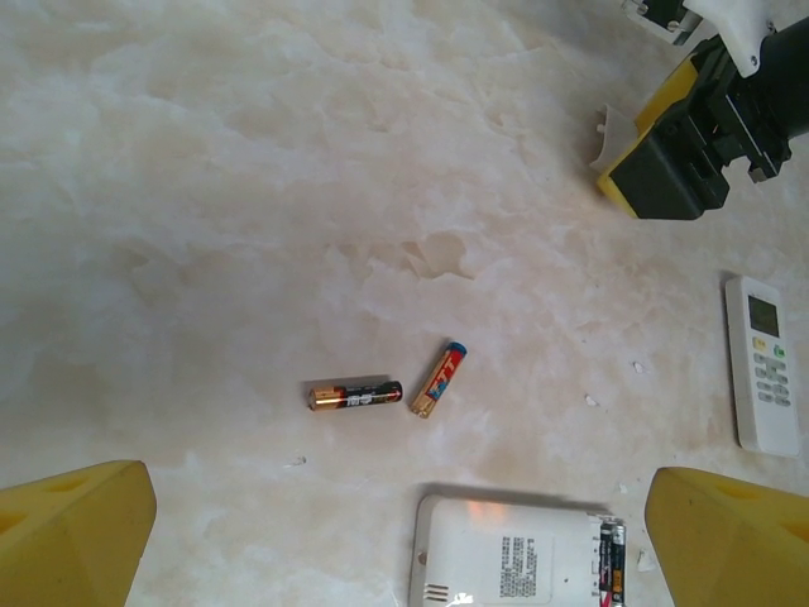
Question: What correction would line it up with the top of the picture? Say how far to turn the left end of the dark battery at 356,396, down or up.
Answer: turn it up by 5°

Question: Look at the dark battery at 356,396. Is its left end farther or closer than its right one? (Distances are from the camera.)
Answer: closer

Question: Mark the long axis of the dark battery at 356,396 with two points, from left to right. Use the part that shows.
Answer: 308,400 and 402,392

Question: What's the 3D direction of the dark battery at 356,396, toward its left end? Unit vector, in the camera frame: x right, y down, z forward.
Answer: (-0.89, 0.00, -0.45)

